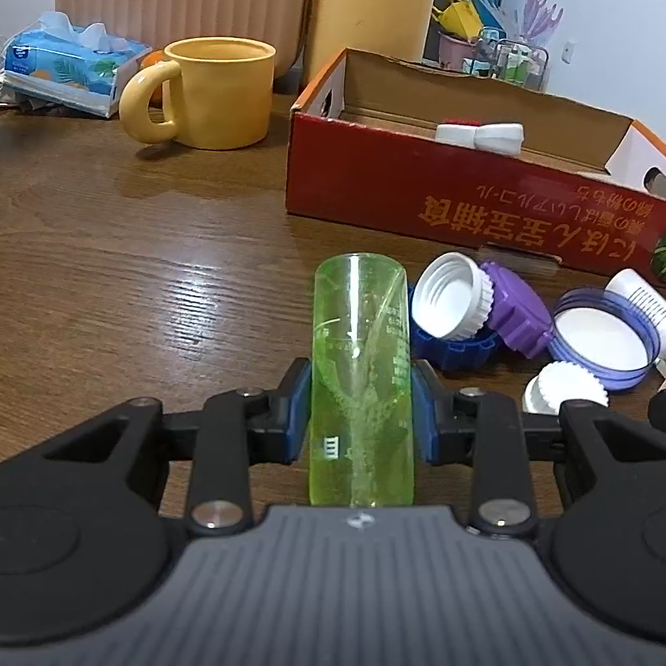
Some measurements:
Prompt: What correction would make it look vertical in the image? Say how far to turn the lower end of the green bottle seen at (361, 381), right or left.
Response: turn it left by 3 degrees

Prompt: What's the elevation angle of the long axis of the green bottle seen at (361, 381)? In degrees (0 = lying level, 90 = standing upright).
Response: 17 degrees

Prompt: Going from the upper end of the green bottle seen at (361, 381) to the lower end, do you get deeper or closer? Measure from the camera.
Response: closer

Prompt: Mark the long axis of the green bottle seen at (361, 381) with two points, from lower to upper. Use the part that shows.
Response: (367, 508) and (355, 253)

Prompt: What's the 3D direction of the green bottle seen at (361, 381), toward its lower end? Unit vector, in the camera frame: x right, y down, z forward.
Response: x=0.01, y=0.88, z=-0.48

